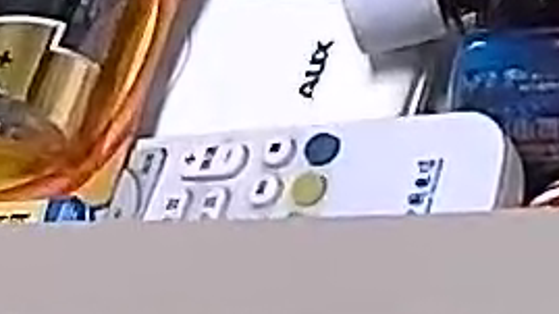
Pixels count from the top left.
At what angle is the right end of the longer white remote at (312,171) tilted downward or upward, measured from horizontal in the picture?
upward by 3°

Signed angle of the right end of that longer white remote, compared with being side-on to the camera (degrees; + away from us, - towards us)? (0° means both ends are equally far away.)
-35

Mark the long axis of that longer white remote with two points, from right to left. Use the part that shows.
(520,159) and (105,182)

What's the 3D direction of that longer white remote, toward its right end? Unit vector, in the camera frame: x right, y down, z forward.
[0.81, -0.05, -0.59]

